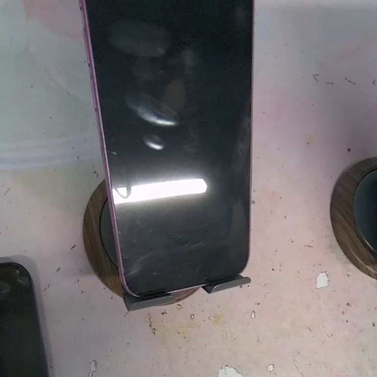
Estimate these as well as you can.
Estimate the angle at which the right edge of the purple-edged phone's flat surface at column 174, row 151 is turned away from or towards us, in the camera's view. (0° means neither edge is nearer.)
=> 18° away
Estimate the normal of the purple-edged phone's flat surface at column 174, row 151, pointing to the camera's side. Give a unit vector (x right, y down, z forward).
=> (0.35, 0.06, -0.93)
